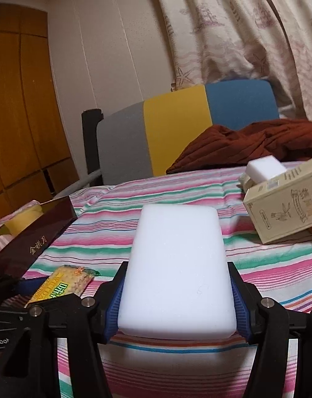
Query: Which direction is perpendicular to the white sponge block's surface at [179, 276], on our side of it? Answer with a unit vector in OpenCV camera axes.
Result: [-0.03, -0.82, -0.58]
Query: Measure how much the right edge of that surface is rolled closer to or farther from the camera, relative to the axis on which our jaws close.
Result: 2° farther
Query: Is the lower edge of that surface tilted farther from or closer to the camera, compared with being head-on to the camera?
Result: closer
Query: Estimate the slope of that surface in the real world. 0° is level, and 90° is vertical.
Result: 19°
